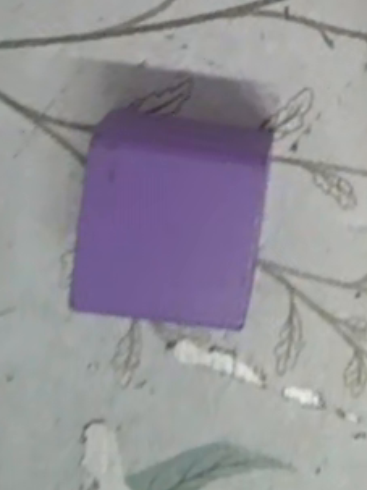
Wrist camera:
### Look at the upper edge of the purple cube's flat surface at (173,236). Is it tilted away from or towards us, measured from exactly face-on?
Towards.

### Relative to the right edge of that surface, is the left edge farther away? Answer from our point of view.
Yes.

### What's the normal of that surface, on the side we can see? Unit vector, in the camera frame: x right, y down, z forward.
(-0.16, 0.39, -0.91)

